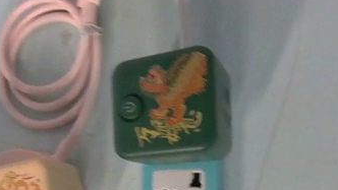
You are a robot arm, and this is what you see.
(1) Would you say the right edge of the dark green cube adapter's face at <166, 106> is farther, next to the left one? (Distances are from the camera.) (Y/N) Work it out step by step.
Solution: Normal (right, down, forward): (-0.27, -0.20, -0.94)
Result: N
